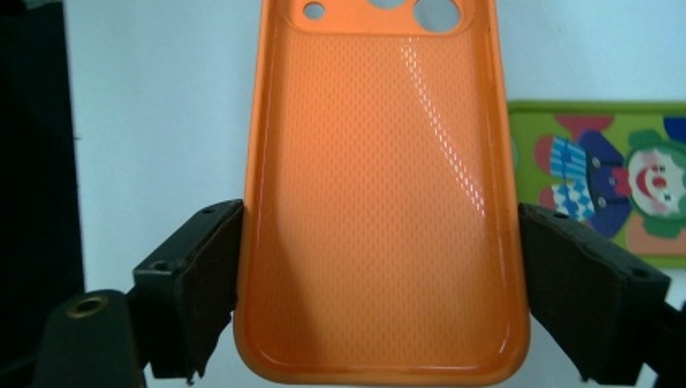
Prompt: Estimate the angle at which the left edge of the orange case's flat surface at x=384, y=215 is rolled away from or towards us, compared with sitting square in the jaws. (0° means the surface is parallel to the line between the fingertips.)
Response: 0°.

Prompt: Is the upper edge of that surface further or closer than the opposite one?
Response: Further.

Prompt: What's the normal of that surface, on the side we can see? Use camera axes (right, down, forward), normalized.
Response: (0.00, -0.26, -0.97)

